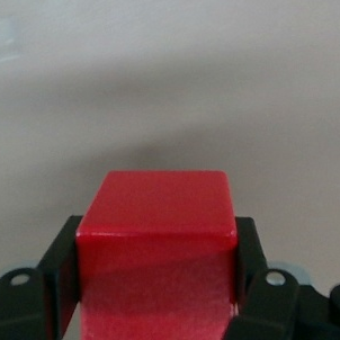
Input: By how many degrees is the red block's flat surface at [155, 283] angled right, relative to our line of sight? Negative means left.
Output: -6
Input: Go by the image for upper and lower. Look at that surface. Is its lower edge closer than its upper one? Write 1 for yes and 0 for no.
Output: 0
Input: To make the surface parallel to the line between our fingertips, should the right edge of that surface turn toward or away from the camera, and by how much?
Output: Turn it away from the camera by 1 deg.
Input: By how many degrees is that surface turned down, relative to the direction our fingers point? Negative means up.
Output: 2
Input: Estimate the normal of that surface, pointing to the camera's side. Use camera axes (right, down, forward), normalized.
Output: [-0.06, 0.33, -0.94]
